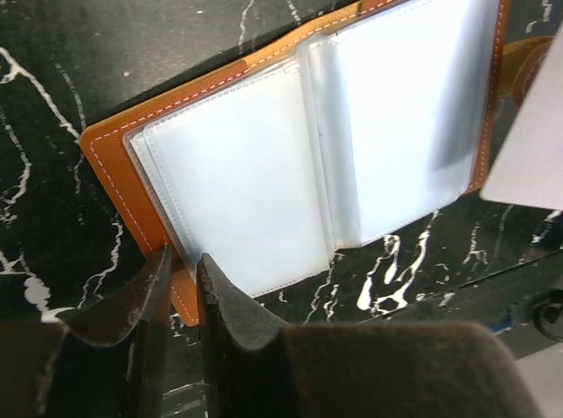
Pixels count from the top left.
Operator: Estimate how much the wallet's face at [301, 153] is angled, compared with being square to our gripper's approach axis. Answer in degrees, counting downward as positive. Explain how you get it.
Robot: Normal (right, down, forward): [0.43, 0.48, -0.77]
Fingers: [-0.16, -0.76, 0.63]
Result: -20
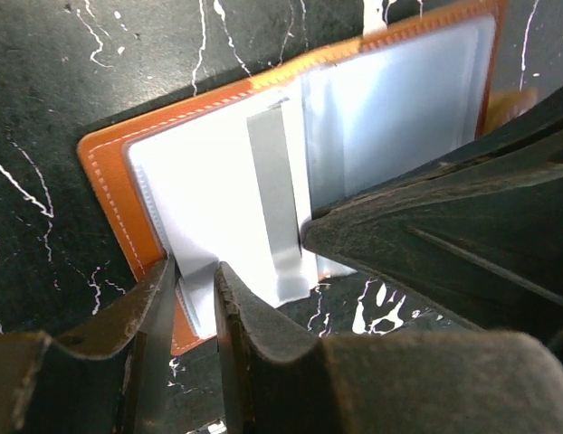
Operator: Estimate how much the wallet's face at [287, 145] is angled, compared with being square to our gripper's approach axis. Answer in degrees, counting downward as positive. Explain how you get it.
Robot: Normal (right, down, forward): [0.48, 0.34, -0.81]
Fingers: [-0.13, -0.76, 0.63]
Result: -29
